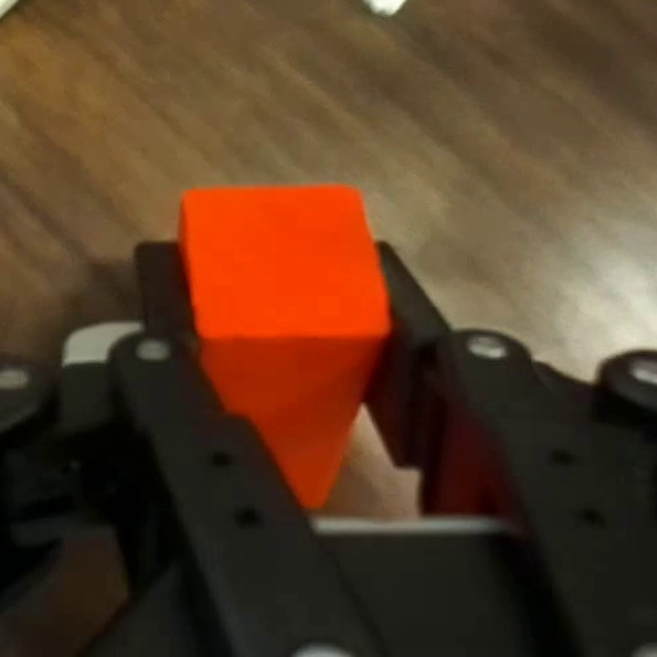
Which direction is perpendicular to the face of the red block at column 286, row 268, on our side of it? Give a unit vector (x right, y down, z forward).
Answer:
x=0.22, y=-0.58, z=-0.78
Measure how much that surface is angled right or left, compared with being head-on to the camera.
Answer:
Right by 14 degrees.
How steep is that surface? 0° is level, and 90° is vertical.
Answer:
30 degrees.
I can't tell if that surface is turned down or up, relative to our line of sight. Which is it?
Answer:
Up.
